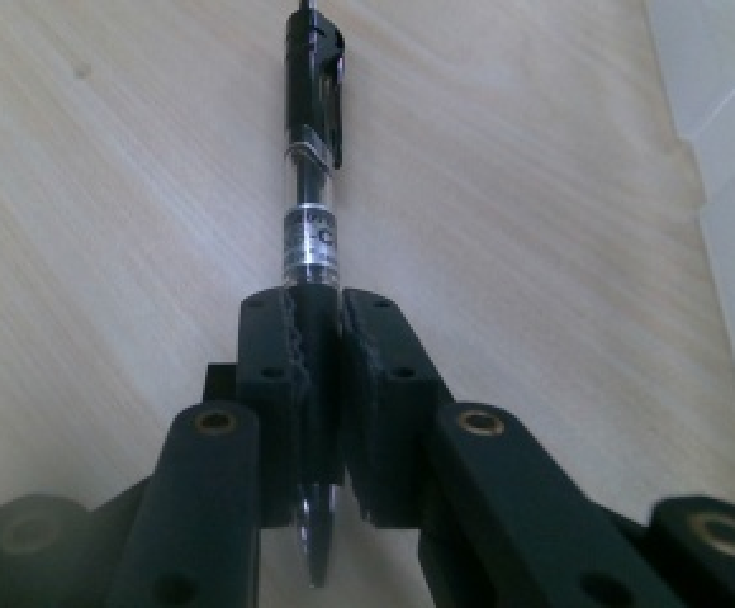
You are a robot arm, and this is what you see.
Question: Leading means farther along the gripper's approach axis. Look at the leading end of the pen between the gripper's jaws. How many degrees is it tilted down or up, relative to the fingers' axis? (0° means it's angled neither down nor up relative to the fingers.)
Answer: 49° up

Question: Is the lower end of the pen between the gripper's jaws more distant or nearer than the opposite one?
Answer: Nearer

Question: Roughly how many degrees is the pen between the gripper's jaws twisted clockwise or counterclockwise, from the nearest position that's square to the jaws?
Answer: 0°

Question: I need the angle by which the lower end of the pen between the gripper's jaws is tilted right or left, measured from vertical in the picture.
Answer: 2° right

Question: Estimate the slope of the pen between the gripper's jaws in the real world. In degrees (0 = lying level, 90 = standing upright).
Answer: 3°

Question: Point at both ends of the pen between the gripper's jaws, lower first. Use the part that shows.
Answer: 325,586 and 306,1

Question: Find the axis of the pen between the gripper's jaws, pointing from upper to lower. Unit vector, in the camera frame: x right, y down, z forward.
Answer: x=0.07, y=0.92, z=-0.39

